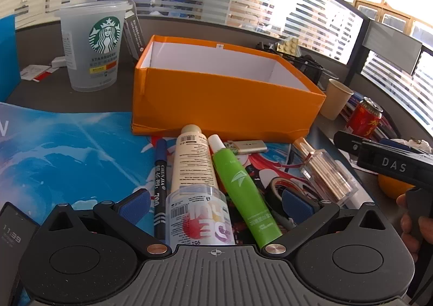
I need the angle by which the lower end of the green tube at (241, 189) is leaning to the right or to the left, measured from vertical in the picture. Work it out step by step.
Ends: lower (272, 242); upper (210, 136)
Result: 30 degrees to the right.
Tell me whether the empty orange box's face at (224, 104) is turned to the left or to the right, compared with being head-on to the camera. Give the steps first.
Normal (right, down, forward): [0.15, 0.68, -0.72]
Result: To the right.
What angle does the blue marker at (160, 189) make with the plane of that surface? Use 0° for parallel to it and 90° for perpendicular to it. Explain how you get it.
Ends: upper (162, 139); lower (160, 240)
Axis, lower to upper (right, down, forward): [-0.16, -0.68, 0.72]
Other normal: [0.15, 0.68, -0.72]
Result: 89 degrees.
